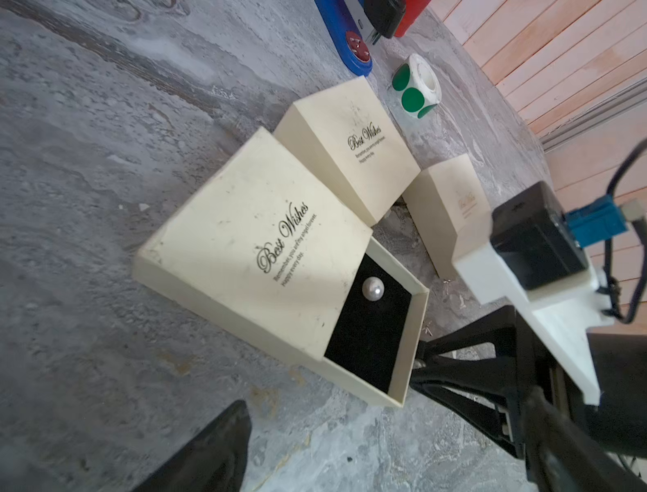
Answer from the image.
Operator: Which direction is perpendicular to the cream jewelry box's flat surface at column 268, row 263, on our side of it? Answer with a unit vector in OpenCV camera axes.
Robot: [0.50, -0.29, -0.81]
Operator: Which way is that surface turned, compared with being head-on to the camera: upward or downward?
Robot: up
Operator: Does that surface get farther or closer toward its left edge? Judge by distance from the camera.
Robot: closer
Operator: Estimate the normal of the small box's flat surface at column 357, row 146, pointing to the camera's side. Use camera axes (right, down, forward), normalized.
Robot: [0.50, -0.29, -0.81]
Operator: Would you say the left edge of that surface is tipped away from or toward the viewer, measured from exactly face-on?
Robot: toward
